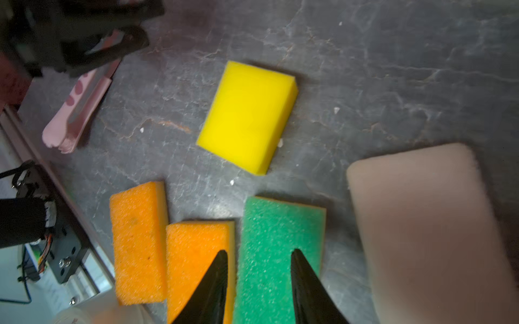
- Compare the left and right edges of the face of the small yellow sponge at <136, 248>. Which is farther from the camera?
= Left.
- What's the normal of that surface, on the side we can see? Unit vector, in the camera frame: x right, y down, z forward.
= [-0.31, -0.10, -0.95]
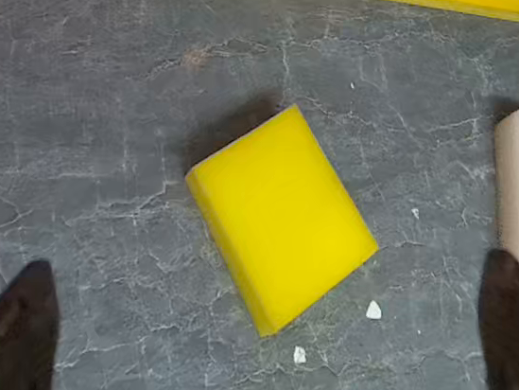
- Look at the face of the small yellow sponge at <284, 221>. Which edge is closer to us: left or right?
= Left.
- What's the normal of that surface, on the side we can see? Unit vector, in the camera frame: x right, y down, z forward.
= [0.25, -0.20, -0.95]
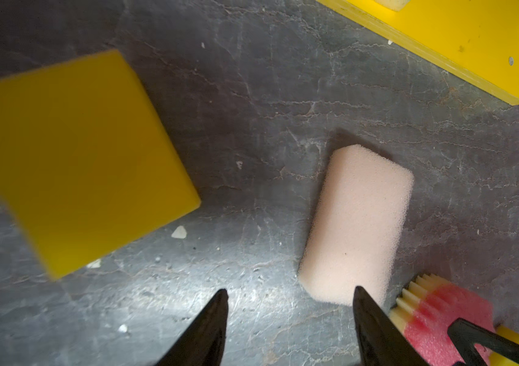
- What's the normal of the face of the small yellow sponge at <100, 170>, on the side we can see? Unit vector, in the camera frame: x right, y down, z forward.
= [0.20, 0.03, -0.98]
